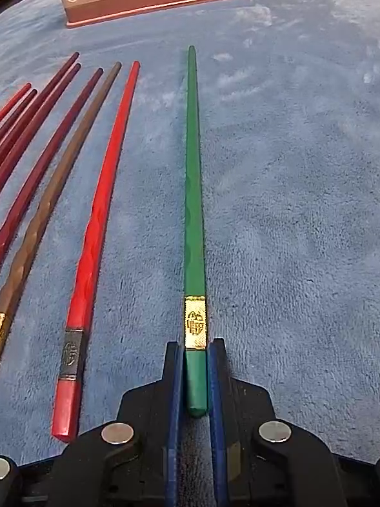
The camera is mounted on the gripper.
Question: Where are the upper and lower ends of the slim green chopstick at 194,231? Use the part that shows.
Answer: 191,46 and 197,417

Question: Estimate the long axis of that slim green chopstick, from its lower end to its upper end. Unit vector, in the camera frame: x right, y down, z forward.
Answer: x=-0.01, y=-0.80, z=0.60

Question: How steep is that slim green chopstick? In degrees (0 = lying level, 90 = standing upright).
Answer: 1 degree.

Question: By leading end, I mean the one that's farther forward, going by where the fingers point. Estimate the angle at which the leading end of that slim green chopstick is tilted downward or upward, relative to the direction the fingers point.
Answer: 39 degrees upward.

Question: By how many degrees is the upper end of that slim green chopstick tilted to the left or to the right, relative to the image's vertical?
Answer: 1 degree to the left.

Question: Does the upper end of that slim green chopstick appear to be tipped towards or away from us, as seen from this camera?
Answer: Away from us.

